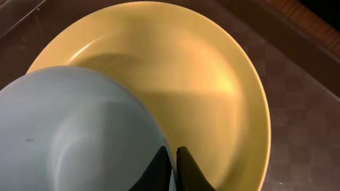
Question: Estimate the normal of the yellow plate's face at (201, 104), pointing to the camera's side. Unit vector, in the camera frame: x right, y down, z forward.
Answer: x=-0.19, y=-0.16, z=-0.97

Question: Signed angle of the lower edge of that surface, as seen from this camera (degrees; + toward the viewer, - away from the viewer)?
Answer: 6

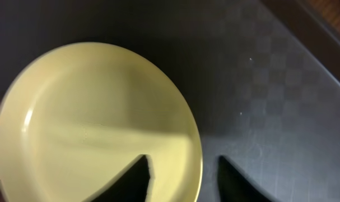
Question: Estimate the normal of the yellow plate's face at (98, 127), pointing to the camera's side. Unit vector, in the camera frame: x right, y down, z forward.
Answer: x=-0.21, y=0.04, z=-0.98

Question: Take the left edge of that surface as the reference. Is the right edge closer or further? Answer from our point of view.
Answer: Closer

